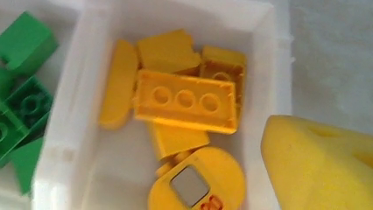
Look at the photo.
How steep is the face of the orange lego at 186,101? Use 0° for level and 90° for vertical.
6°
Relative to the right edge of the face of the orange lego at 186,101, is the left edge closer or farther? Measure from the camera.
closer
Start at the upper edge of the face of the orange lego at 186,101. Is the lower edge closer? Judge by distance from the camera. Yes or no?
yes
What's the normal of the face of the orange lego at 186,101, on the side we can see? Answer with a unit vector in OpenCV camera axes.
(0.24, -0.26, -0.93)
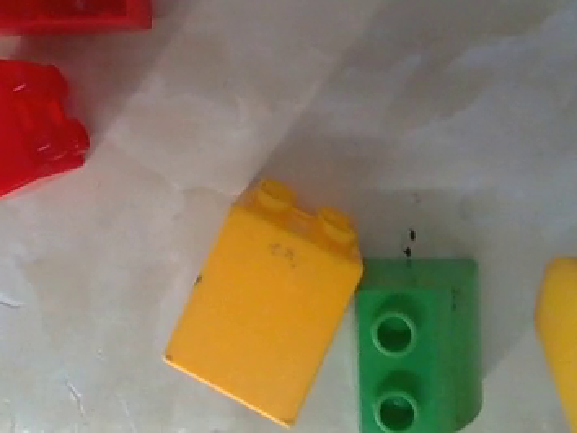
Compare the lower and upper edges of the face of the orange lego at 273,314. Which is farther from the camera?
lower
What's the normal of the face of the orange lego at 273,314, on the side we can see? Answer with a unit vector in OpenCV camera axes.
(-0.06, 0.16, -0.99)
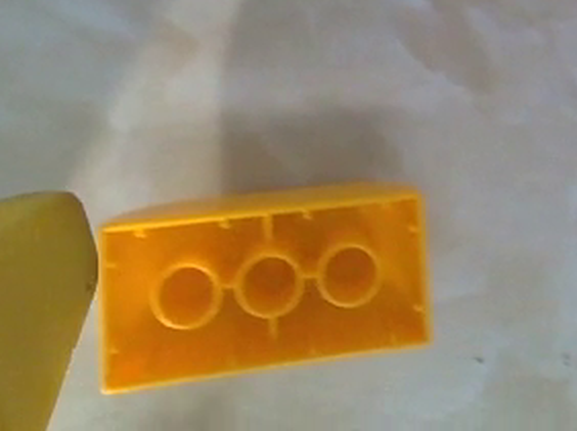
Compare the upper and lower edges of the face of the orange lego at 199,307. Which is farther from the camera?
lower
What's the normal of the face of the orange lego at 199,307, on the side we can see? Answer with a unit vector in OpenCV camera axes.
(0.03, 0.16, -0.99)
